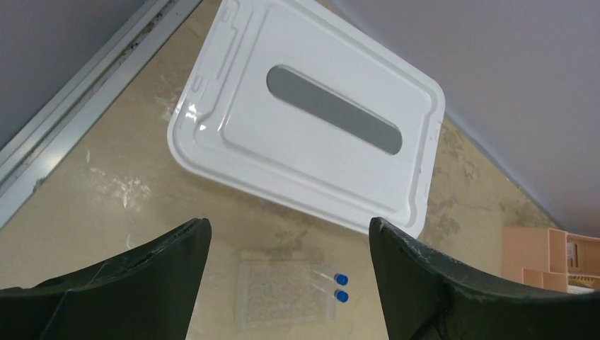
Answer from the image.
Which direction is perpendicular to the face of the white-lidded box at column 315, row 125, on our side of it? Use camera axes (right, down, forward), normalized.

[0.43, -0.10, -0.90]

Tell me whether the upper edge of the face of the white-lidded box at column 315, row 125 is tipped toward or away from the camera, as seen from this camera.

away

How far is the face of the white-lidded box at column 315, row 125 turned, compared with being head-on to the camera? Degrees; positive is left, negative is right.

-29

